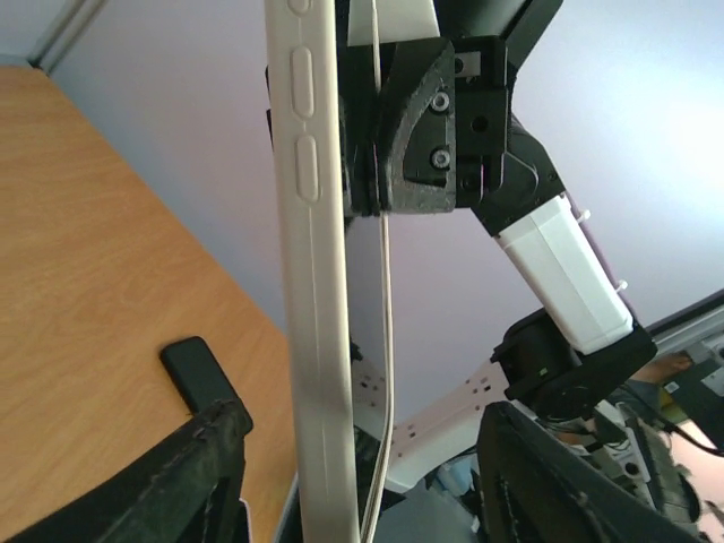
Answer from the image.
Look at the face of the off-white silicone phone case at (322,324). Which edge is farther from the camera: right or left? left
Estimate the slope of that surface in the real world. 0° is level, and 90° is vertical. 82 degrees
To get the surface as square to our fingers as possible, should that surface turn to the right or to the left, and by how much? turn it 5 degrees right
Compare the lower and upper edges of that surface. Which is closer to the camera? upper
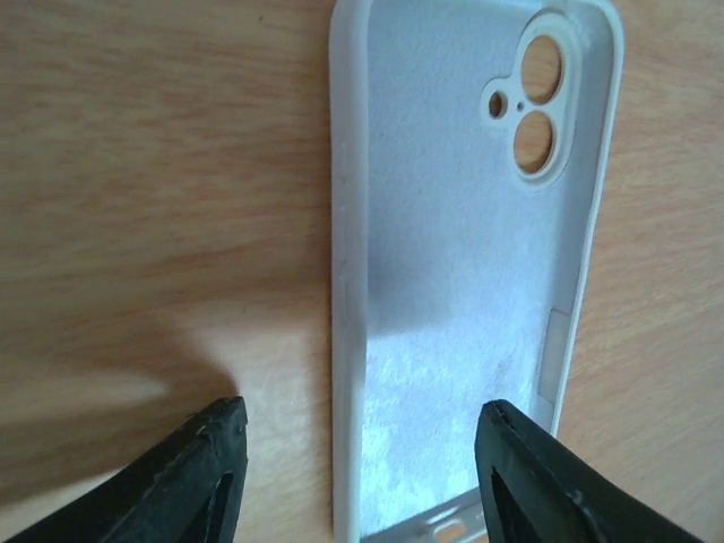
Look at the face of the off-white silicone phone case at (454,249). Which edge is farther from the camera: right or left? right
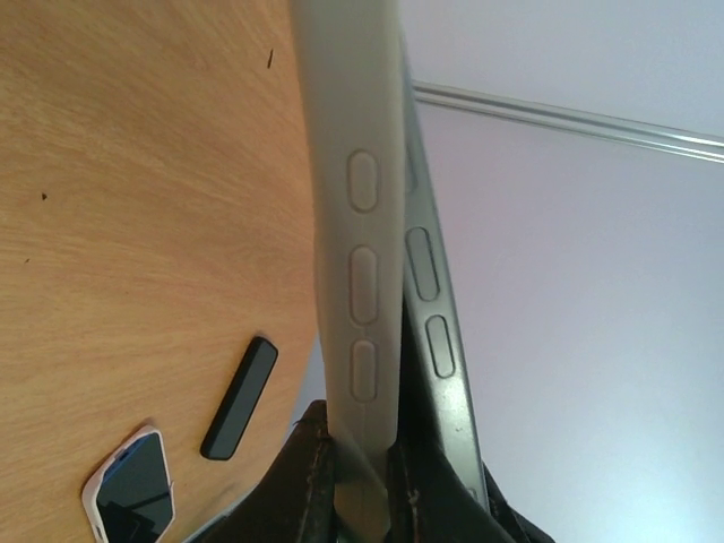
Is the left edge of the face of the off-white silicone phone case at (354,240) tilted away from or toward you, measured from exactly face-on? away
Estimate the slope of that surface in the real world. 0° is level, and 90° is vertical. 77 degrees
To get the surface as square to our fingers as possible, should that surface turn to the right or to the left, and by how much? turn it 7 degrees right
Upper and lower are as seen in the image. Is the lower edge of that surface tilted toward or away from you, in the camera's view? away
